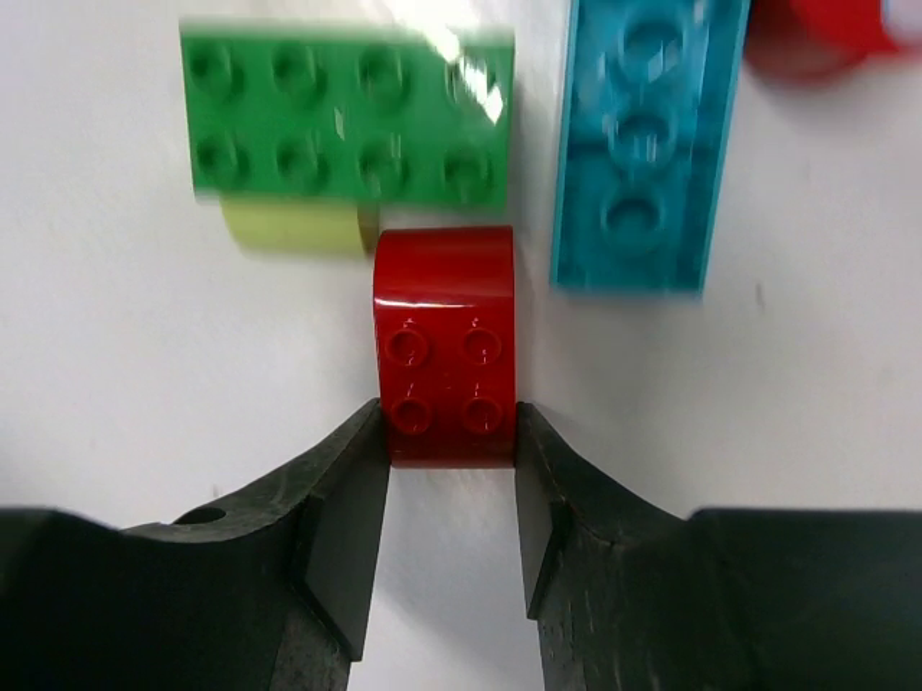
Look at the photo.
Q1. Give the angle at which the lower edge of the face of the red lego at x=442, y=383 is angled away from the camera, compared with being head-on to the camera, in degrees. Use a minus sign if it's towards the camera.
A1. 26

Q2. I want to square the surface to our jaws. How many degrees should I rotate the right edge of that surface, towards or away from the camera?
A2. turn it 2 degrees away from the camera

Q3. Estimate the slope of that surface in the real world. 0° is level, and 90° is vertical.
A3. 5 degrees

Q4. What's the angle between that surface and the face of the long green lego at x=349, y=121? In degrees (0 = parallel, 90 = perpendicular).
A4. 4 degrees

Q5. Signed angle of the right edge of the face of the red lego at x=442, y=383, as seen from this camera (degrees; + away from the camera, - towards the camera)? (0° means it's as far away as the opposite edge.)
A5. -6

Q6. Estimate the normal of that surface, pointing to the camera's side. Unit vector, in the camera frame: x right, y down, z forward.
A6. (-0.06, 0.38, -0.92)

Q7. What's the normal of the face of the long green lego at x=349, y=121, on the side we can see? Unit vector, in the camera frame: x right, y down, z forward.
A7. (-0.11, 0.32, -0.94)

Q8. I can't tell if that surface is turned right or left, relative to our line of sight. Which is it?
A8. left

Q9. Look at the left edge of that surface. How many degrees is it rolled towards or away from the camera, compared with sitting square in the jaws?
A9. 5 degrees away

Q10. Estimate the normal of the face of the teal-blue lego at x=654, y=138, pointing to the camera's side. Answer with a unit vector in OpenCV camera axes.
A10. (-0.11, 0.32, -0.94)

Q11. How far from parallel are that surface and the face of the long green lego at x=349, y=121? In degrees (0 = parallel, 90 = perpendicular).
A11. 1 degree

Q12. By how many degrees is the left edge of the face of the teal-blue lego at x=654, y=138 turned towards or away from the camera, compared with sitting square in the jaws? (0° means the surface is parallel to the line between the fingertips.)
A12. 4 degrees away

